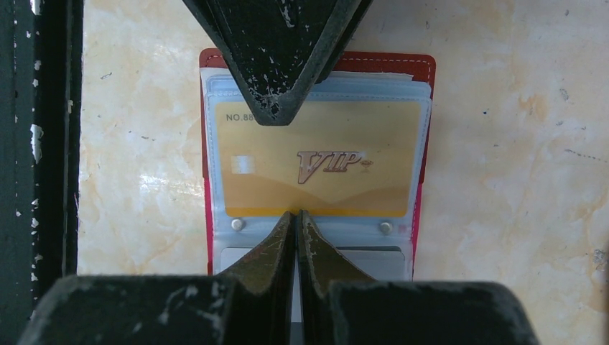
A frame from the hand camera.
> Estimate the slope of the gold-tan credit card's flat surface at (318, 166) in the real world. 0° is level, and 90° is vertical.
5 degrees
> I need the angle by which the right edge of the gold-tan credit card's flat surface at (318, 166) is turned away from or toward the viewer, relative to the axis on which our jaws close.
0 degrees
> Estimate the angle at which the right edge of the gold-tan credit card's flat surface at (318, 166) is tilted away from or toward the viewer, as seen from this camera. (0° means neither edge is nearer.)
3 degrees away
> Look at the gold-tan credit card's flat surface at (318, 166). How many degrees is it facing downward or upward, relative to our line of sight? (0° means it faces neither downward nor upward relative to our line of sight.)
15 degrees down
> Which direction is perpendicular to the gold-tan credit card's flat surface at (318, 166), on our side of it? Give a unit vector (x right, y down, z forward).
(0.00, 0.28, -0.96)
